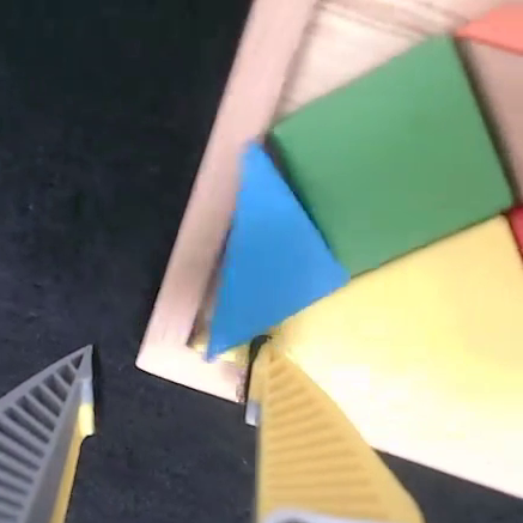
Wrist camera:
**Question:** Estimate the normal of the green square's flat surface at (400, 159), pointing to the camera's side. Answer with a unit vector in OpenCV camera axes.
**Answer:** [0.10, 0.29, -0.95]

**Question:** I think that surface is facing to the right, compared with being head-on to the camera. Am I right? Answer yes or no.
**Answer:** yes

